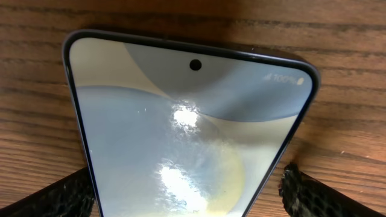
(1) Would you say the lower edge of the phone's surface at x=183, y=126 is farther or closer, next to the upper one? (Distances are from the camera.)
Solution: Farther.
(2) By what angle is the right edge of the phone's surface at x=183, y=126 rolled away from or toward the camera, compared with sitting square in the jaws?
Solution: 0°.
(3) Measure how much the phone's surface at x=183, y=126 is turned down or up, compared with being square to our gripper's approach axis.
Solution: Down by 7°.
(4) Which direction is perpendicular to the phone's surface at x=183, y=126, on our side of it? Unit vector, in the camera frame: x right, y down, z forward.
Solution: x=-0.01, y=0.54, z=-0.84
